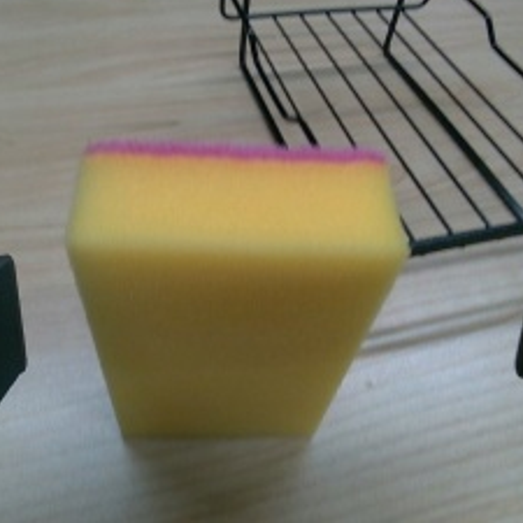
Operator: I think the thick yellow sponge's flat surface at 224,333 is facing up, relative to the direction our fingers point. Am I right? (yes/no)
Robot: No.
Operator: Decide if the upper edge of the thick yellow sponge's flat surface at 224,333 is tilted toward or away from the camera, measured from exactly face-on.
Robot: Toward.
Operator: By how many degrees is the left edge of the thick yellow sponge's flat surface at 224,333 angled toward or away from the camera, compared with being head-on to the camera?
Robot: 5° toward.
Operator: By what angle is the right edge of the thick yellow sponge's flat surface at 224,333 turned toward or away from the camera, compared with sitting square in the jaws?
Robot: 2° away.
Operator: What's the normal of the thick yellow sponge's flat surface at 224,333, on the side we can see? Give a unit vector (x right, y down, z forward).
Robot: x=0.09, y=0.80, z=-0.59
